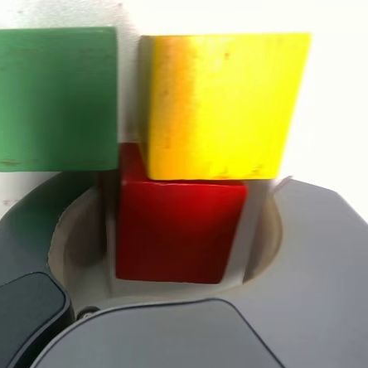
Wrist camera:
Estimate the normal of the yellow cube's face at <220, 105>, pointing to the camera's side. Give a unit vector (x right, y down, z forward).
x=0.17, y=0.39, z=-0.90
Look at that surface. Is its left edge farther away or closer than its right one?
Closer
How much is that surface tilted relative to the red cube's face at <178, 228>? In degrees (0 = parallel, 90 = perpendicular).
3 degrees
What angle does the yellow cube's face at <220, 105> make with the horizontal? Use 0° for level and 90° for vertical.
3 degrees
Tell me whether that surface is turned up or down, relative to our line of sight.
Down
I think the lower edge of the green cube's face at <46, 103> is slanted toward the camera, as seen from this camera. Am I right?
Nope
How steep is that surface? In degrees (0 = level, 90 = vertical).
2 degrees
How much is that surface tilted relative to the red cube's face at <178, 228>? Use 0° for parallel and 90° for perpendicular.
2 degrees
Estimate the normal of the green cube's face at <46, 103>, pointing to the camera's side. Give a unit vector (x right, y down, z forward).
x=0.23, y=0.40, z=-0.89
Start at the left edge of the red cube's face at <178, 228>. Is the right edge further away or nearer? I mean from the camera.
Further away
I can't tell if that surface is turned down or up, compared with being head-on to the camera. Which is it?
Down
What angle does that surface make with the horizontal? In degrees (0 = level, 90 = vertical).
3 degrees
